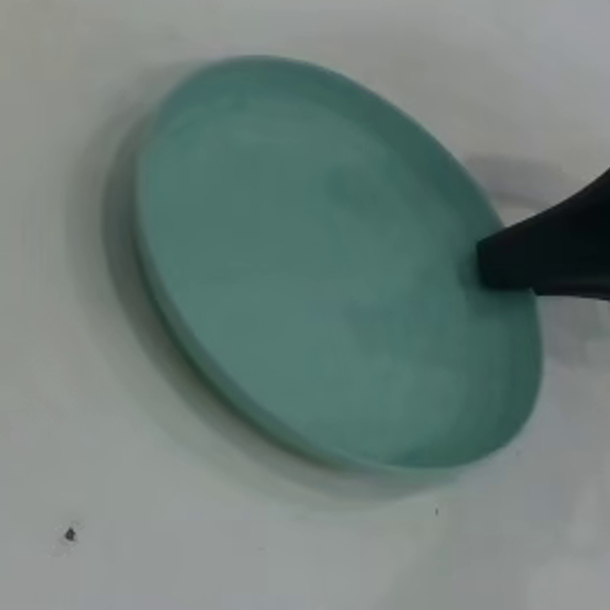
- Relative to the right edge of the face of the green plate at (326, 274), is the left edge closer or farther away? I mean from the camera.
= Closer
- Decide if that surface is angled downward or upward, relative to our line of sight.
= Up
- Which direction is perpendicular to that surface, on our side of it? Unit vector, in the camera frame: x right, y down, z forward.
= x=0.55, y=-0.50, z=-0.67
